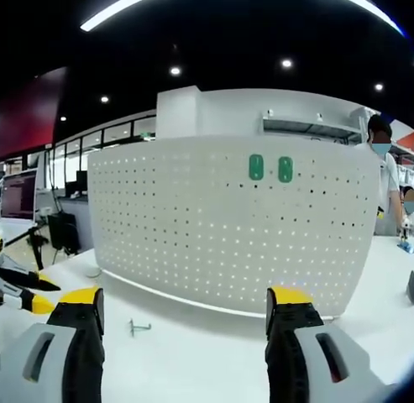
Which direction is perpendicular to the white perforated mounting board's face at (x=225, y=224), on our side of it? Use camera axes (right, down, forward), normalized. x=-0.29, y=0.13, z=-0.95
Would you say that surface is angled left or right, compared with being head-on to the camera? Left.
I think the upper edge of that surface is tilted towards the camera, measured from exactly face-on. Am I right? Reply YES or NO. YES
